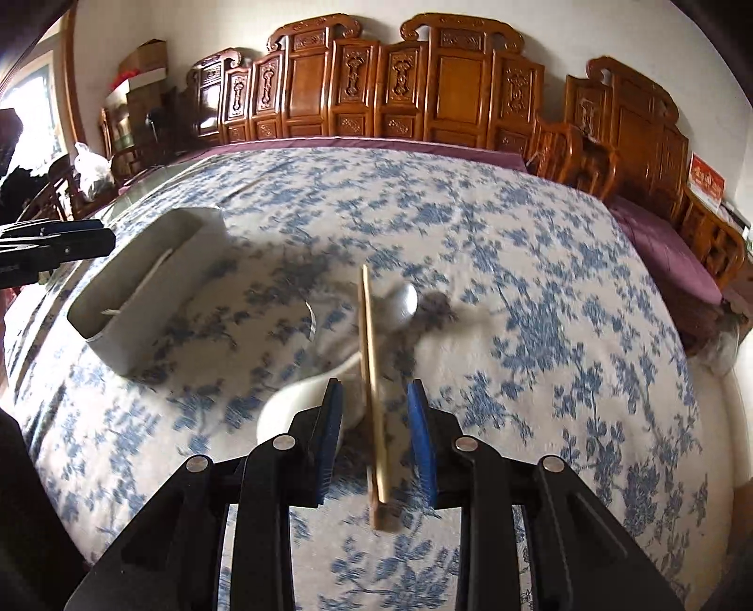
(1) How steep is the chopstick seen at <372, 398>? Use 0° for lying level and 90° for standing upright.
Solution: 1°
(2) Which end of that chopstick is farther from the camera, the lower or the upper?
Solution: upper
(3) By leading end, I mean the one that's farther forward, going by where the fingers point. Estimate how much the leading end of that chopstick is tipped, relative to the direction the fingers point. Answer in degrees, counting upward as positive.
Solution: 34
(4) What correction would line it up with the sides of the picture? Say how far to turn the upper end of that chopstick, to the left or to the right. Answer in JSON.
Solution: {"turn": "right", "degrees": 5}
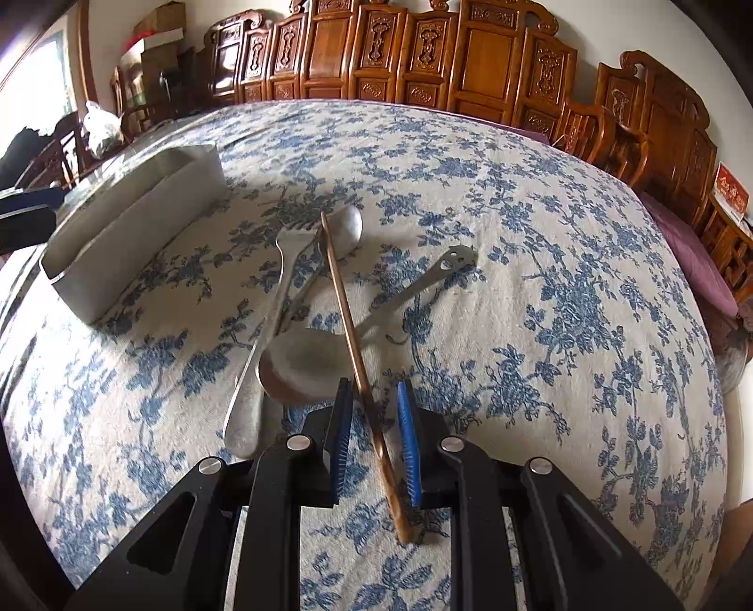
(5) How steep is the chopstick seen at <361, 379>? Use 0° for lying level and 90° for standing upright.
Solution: 2°
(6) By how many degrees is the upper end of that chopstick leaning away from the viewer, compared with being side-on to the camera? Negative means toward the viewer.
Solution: 31
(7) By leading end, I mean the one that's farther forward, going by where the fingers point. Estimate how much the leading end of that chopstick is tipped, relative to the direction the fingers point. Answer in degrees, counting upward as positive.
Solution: 41
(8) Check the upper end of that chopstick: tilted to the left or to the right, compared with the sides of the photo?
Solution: left
